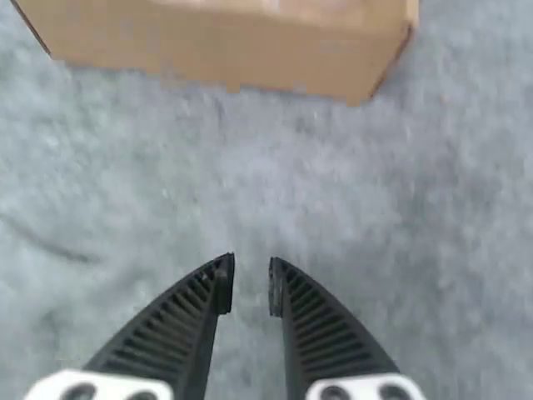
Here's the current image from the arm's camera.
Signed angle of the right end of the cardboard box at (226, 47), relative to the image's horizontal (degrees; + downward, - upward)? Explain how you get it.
Ends: right (410, 62); left (16, 31)
Result: 4

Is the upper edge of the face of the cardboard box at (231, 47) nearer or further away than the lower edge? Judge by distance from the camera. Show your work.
Normal (right, down, forward): [-0.06, 0.93, -0.37]
Result: Nearer.

